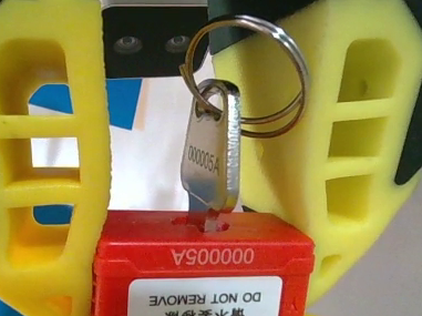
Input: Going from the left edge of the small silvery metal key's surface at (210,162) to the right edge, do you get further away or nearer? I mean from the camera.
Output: nearer
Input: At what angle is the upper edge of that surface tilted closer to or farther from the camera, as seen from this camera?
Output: farther by 8 degrees
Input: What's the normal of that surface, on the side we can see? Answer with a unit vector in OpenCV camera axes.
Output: x=-0.86, y=-0.07, z=-0.51
